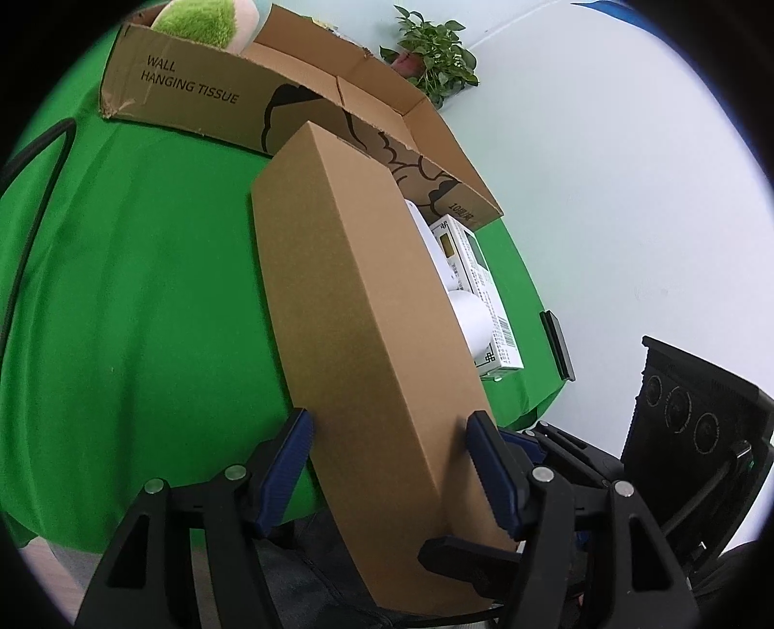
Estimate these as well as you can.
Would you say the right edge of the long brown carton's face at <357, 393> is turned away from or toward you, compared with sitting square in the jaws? toward me
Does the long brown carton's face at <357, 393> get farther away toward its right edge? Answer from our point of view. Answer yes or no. no
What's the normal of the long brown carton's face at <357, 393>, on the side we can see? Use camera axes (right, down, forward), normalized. x=-0.53, y=-0.13, z=-0.84
